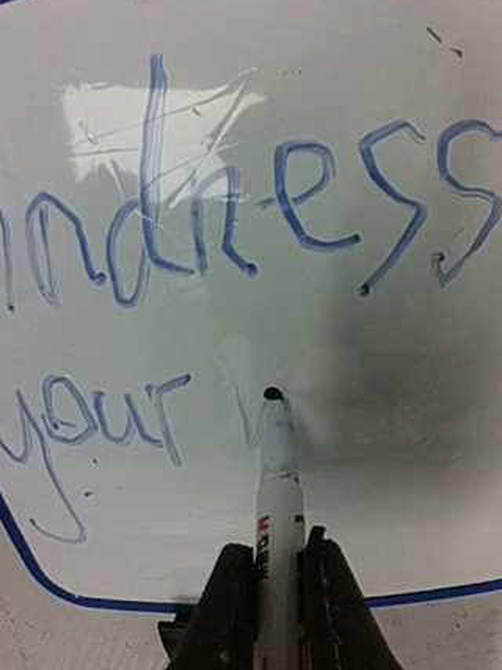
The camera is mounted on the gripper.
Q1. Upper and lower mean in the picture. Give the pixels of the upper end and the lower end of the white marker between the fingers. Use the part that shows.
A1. (277, 388) and (279, 669)

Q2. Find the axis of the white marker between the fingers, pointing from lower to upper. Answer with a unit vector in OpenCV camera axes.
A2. [0.04, -0.39, 0.92]

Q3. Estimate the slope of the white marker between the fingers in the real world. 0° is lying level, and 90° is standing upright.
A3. 36°

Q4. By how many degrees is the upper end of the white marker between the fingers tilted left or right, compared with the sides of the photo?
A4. 0°

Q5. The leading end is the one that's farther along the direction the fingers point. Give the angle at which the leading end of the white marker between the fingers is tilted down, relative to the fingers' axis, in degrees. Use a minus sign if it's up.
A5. 8

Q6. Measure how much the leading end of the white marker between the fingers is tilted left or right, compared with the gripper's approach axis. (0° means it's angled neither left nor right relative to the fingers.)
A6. 0°

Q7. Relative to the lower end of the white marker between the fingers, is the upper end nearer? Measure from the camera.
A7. Nope

